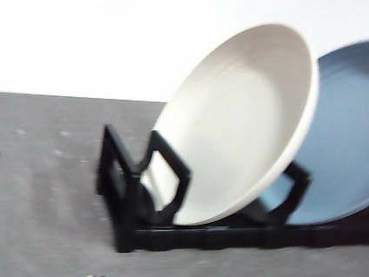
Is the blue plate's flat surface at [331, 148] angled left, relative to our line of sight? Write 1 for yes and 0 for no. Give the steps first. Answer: Normal (right, down, forward): x=-0.66, y=-0.53, z=-0.53
Result: 1
